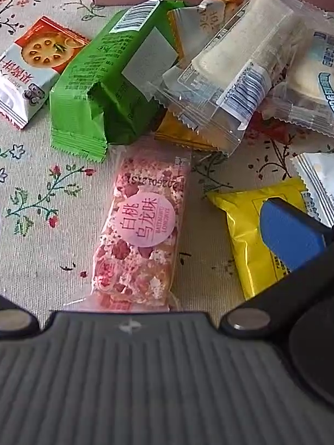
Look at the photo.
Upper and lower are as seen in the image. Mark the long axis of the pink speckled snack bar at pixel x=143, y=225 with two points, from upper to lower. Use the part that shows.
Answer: x=159, y=143 and x=125, y=307
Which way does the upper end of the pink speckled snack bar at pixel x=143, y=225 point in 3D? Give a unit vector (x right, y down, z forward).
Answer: x=0.17, y=-0.95, z=0.27
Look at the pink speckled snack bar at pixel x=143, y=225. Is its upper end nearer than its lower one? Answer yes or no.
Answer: No
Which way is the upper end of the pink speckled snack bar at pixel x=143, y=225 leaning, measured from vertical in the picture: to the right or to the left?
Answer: To the right
